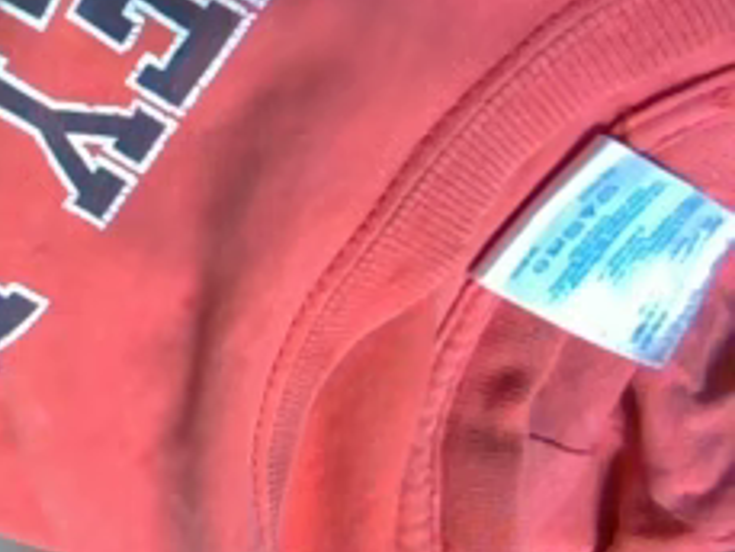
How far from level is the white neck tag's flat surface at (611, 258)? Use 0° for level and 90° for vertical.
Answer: 5 degrees.
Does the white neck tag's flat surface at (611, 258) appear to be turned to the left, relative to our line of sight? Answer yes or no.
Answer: No.
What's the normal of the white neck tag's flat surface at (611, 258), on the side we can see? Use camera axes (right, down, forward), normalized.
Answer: [0.53, 0.40, -0.75]
